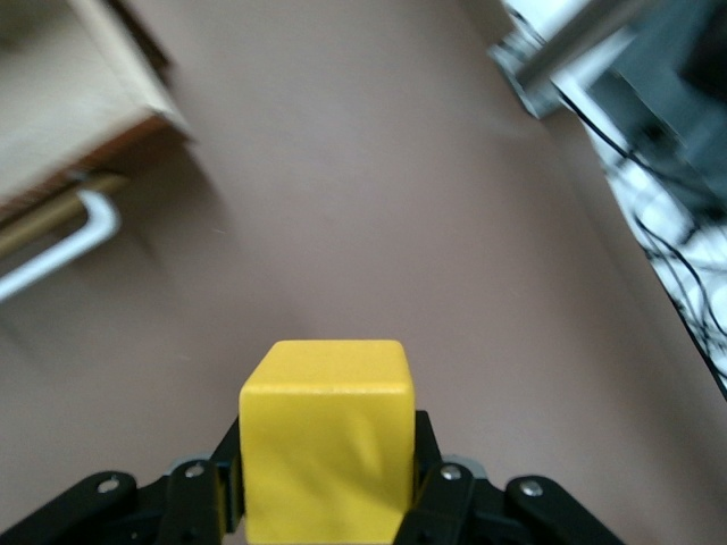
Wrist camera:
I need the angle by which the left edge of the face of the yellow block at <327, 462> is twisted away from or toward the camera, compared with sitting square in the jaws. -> Toward the camera by 2°
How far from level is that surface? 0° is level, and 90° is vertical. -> 4°
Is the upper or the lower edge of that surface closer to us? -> The upper edge
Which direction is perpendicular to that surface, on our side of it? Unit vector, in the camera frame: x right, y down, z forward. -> (0.04, 0.08, -1.00)
